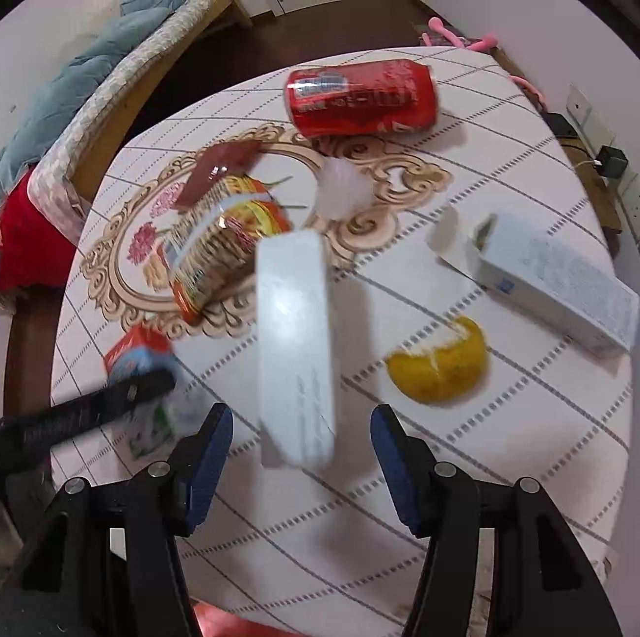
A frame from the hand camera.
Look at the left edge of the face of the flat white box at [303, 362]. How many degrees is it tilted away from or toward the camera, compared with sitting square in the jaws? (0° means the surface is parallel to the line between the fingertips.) 16 degrees away from the camera
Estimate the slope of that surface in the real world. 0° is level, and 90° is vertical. 5 degrees
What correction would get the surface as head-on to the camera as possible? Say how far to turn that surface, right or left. Turn it 15 degrees right
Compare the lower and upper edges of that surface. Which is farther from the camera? The upper edge
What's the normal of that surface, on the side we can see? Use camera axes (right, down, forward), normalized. (-0.21, -0.29, -0.94)
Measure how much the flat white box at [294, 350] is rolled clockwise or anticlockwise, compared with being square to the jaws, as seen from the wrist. 3 degrees anticlockwise
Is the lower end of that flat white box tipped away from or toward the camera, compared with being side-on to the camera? Toward the camera
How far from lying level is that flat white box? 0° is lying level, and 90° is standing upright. 1 degree
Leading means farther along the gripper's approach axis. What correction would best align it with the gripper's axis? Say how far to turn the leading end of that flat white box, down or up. Turn it 60 degrees down
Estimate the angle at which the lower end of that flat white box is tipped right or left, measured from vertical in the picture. 3 degrees right
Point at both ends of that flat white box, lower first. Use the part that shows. [300, 470] and [289, 230]
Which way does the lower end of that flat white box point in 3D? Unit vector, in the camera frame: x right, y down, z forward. (0.07, 0.95, -0.31)
